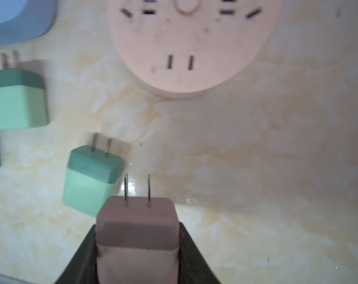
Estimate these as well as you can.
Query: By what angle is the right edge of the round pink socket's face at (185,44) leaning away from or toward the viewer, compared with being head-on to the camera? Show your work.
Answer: Normal (right, down, forward): [0.09, 0.13, -0.99]
Result: 6 degrees away from the viewer
